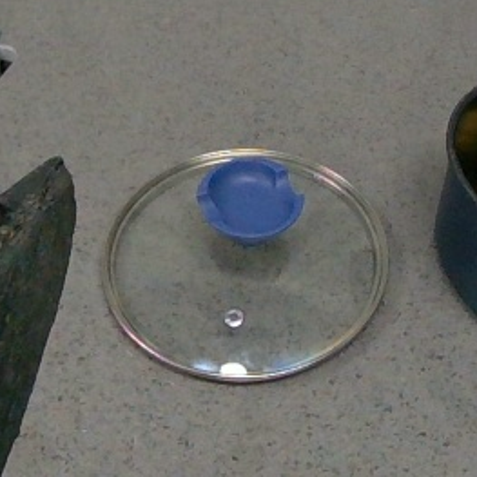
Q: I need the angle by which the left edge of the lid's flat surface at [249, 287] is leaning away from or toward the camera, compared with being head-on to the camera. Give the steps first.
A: Normal (right, down, forward): x=0.00, y=-0.67, z=-0.74
Result: 0°
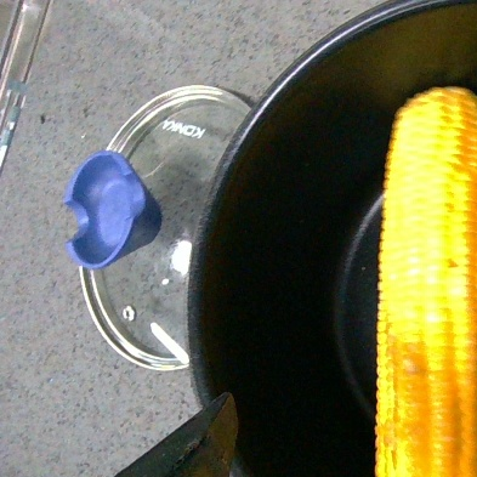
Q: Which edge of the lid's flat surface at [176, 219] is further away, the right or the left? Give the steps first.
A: Normal (right, down, forward): x=-0.68, y=-0.19, z=-0.71
Result: left
